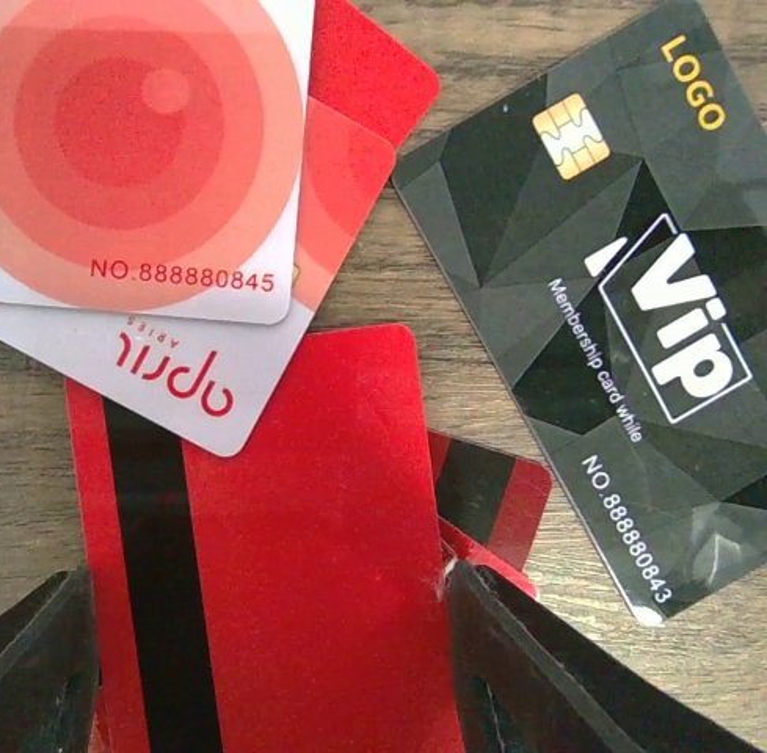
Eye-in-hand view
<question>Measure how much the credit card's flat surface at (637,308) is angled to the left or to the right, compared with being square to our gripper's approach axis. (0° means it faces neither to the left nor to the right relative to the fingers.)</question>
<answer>right by 1 degree</answer>
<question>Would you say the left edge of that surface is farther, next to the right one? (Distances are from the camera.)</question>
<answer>no</answer>
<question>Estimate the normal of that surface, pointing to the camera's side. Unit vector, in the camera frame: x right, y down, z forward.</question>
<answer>[0.20, 0.06, -0.98]</answer>
